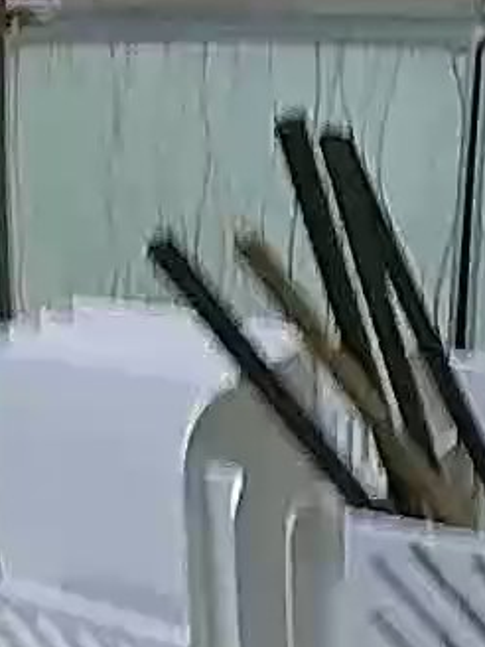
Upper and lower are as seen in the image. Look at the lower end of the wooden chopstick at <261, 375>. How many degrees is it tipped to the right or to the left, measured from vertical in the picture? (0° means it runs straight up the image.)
To the right by 38 degrees
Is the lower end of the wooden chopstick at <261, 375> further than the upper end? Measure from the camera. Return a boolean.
True
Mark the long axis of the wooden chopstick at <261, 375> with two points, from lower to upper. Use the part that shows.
<369, 512> and <155, 237>
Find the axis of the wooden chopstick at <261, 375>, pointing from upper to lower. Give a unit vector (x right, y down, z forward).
[0.60, 0.77, 0.24]
